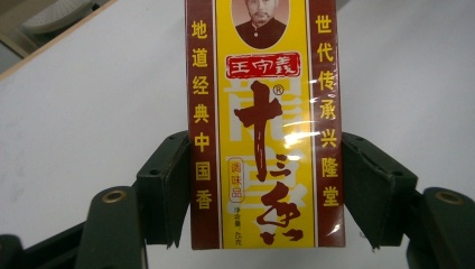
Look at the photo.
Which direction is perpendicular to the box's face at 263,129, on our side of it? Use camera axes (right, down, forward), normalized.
[-0.05, -0.01, -1.00]
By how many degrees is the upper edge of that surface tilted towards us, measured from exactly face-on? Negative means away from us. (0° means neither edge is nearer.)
-2
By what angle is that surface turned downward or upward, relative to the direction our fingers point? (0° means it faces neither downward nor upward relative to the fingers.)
Up by 18°
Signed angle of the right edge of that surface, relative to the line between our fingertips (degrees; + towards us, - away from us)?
3
